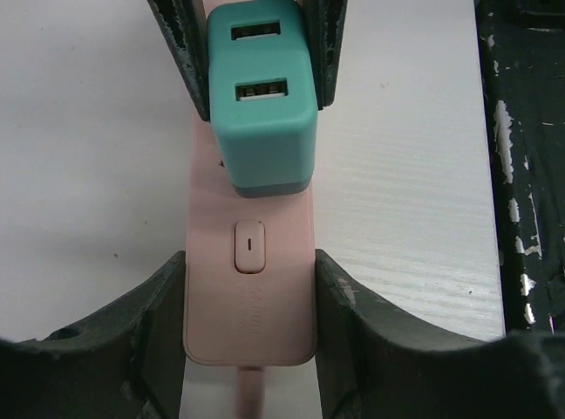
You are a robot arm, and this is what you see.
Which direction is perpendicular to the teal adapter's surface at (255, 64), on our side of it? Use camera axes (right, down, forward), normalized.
[-0.01, -0.27, -0.96]

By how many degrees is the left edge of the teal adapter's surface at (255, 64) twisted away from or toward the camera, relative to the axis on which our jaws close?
away from the camera by 4 deg

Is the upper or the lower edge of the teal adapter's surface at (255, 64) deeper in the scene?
the upper edge

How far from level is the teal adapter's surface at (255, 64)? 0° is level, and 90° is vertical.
7 deg

